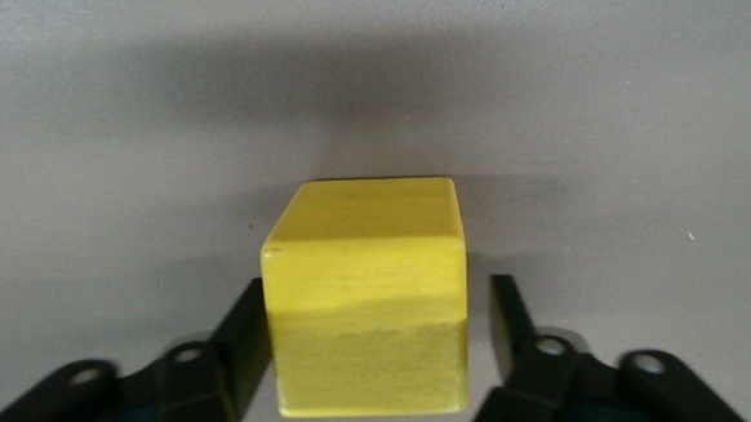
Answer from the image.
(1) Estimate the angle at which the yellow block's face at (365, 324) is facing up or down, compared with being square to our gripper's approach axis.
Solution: 4° down
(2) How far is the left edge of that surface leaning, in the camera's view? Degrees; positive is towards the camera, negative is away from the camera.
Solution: -7
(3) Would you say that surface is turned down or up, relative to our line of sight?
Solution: down
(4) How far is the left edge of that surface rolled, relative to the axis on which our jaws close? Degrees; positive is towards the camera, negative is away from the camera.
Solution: -1
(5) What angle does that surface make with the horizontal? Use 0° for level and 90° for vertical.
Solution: 1°
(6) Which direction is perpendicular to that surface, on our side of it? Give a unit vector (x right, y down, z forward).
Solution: [-0.09, 0.36, -0.93]
